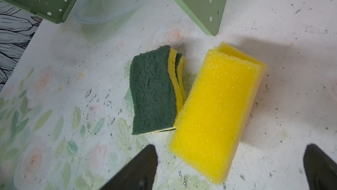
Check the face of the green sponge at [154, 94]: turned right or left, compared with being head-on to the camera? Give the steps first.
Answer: Normal (right, down, forward): x=-0.60, y=-0.15, z=-0.79
Result: Left.
